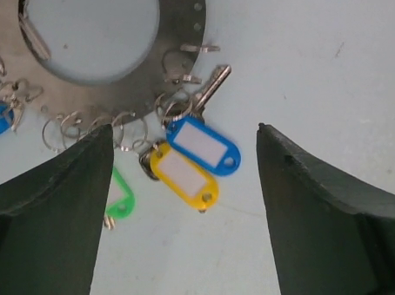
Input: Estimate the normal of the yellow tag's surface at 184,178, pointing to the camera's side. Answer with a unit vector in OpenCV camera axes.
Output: x=0.04, y=0.19, z=-0.98
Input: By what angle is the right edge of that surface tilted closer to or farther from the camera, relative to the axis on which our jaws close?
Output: Farther by 1 deg
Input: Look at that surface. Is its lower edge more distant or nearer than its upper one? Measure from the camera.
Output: More distant
